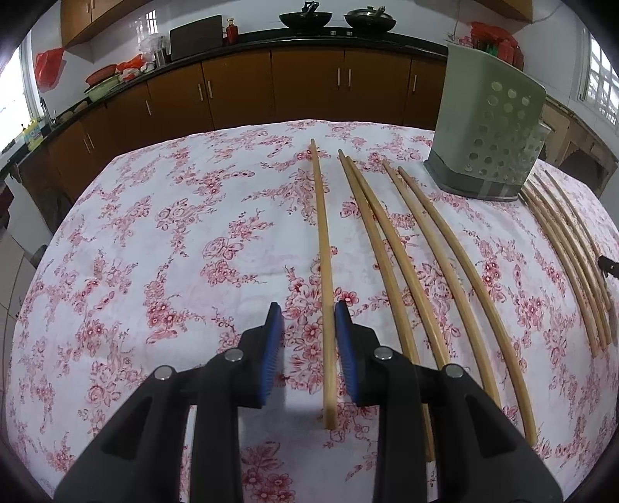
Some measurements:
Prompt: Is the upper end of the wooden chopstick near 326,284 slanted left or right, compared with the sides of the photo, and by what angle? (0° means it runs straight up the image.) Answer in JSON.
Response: {"direction": "left", "degrees": 3}

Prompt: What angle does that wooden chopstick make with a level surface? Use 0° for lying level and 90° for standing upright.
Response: 0°

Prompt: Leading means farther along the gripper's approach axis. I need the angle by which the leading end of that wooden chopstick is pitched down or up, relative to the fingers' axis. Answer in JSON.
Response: {"direction": "up", "degrees": 37}

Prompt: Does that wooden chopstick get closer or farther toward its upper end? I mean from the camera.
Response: Farther

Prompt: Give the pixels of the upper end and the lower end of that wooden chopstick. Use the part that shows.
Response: 315,138 and 332,429

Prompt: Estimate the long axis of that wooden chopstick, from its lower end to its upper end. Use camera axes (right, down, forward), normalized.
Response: [-0.02, -0.79, 0.62]

